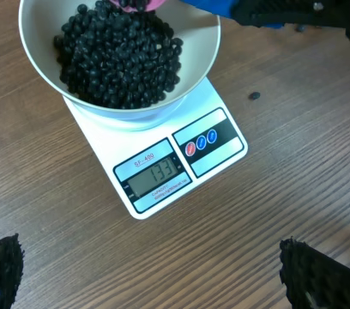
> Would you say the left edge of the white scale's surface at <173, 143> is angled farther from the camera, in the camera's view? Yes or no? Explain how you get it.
Normal (right, down, forward): x=0.24, y=-0.11, z=-0.96
Result: no
